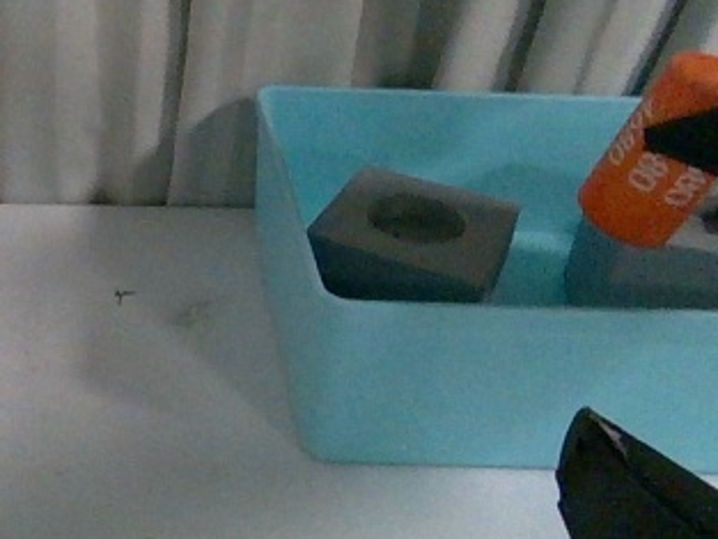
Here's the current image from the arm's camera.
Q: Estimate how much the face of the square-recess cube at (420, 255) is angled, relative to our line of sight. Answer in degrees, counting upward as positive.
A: 56
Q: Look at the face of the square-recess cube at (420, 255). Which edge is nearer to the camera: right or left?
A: left
